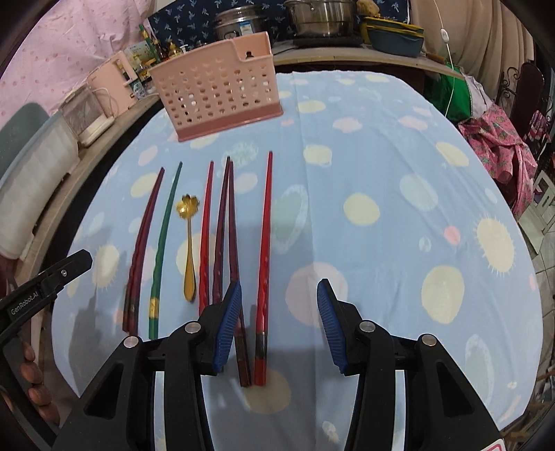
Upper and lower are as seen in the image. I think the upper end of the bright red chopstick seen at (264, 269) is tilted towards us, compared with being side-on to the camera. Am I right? No.
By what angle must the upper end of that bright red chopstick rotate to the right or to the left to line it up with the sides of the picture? Turn it left by 3 degrees.
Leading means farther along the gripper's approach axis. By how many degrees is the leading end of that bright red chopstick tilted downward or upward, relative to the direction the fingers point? Up by 42 degrees.
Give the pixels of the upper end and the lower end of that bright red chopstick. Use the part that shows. (270, 151) and (260, 386)
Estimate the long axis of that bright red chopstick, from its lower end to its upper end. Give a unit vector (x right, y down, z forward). [0.02, -0.82, 0.57]
